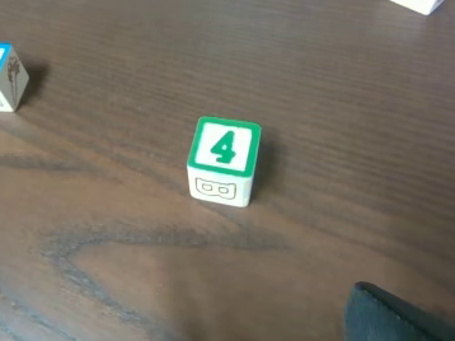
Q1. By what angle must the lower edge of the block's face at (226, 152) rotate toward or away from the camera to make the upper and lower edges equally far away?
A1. turn it away from the camera by 31 deg

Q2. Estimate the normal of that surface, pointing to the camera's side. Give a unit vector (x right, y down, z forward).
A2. (0.01, -0.47, -0.88)

